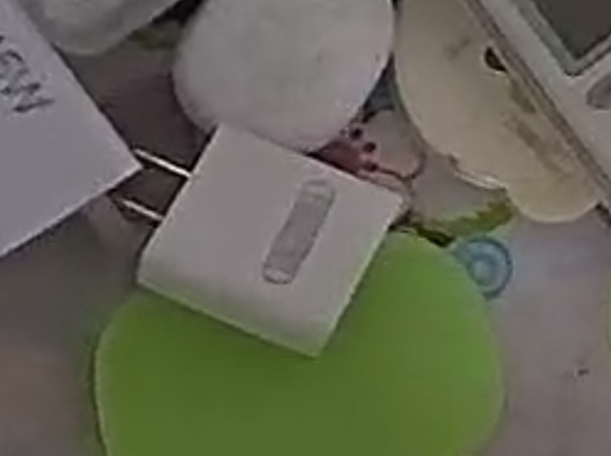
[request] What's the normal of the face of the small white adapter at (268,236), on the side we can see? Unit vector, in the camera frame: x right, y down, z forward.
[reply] x=0.11, y=-0.31, z=-0.94
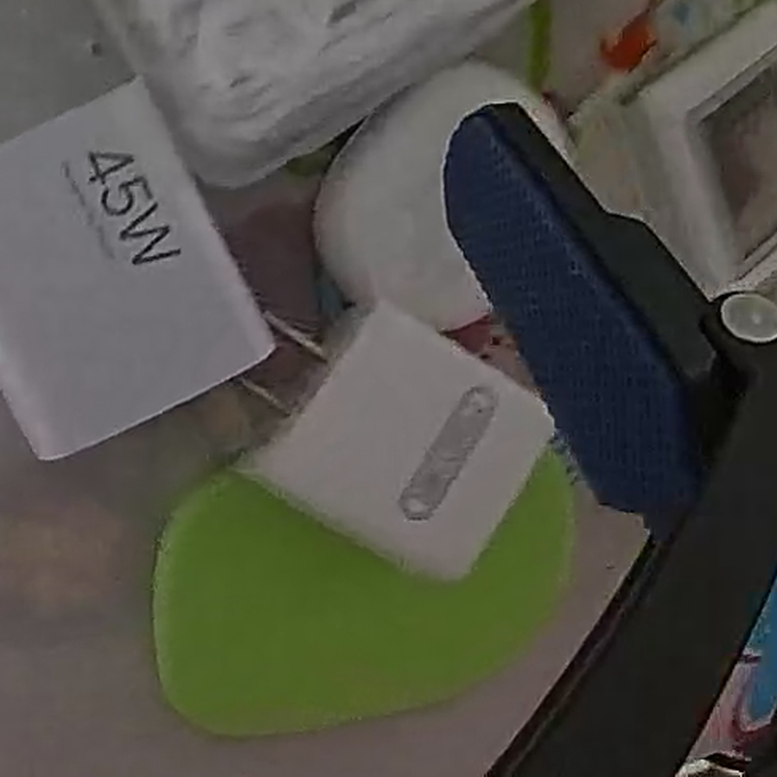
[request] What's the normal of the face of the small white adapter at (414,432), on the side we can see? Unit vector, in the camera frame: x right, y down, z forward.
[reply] x=0.36, y=-0.05, z=-0.93
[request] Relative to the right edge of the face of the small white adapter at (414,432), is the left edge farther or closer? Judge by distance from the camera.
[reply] Closer
